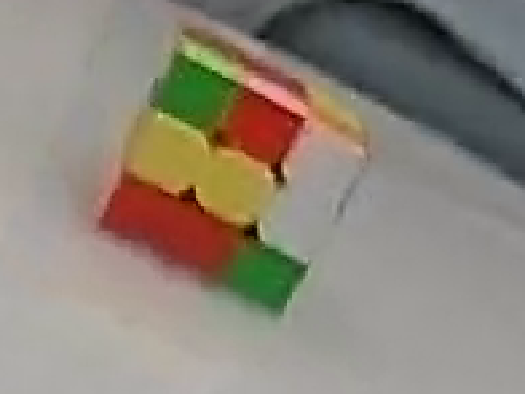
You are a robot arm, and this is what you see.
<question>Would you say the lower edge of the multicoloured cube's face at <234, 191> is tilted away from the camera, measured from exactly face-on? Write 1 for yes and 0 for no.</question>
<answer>1</answer>
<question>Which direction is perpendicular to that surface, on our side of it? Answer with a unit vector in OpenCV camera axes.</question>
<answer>x=0.04, y=0.20, z=-0.98</answer>
